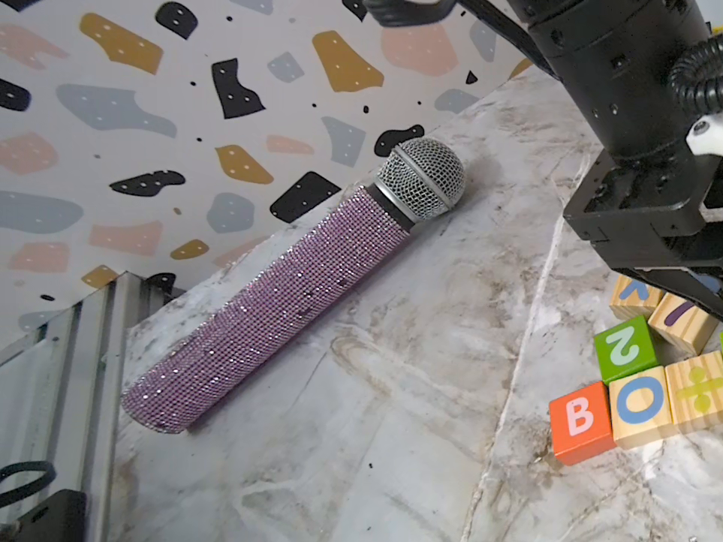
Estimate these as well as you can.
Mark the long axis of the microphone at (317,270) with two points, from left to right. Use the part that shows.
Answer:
(142,424) and (452,151)
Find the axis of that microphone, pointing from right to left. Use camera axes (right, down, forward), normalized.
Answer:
(-0.69, 0.70, 0.17)
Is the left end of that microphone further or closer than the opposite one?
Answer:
further
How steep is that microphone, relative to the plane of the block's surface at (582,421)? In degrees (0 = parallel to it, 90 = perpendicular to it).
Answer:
2 deg
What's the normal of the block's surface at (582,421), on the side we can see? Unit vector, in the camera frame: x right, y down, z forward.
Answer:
(-0.65, -0.55, -0.52)
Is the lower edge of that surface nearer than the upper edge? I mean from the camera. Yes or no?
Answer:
yes
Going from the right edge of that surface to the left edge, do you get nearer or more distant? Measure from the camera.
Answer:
more distant
